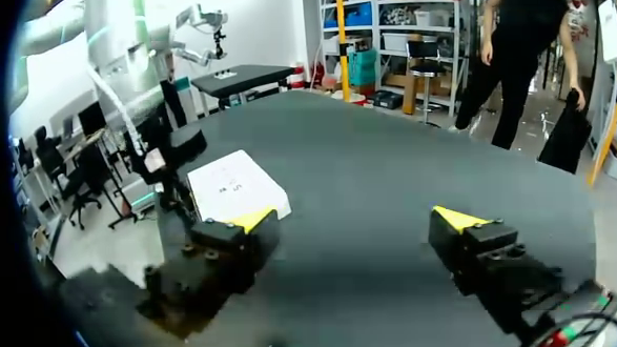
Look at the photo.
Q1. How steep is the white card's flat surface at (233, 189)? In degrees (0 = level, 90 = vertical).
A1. 1 degree

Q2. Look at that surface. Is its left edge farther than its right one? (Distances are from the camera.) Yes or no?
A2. yes

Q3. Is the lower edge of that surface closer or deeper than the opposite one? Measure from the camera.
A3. closer

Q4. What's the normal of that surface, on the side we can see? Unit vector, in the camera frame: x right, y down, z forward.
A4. (-0.13, -0.80, -0.59)

